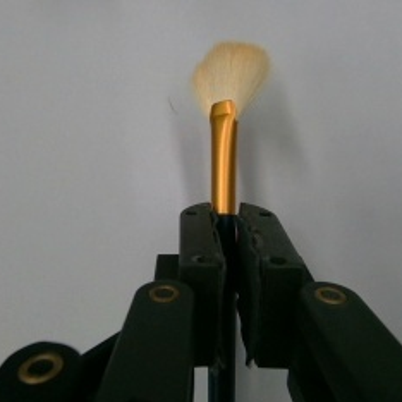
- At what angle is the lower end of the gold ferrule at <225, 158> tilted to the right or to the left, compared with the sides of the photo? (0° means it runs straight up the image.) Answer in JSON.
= {"direction": "left", "degrees": 1}
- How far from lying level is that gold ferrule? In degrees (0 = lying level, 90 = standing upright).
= 30°.
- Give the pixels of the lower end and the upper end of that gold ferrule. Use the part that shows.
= <224, 213> and <226, 100>
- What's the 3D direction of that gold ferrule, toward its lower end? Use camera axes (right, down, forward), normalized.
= (0.00, 0.99, 0.17)
